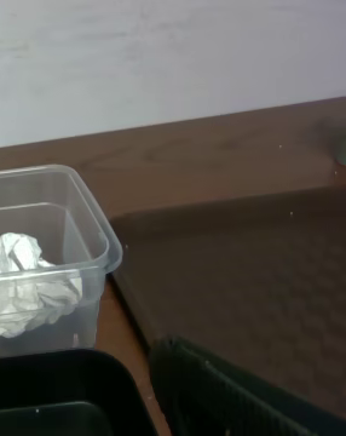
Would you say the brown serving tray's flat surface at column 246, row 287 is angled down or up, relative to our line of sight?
Up

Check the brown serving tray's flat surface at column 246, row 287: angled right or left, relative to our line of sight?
Right

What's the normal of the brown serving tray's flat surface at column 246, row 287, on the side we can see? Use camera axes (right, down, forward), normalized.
x=0.14, y=-0.83, z=-0.54

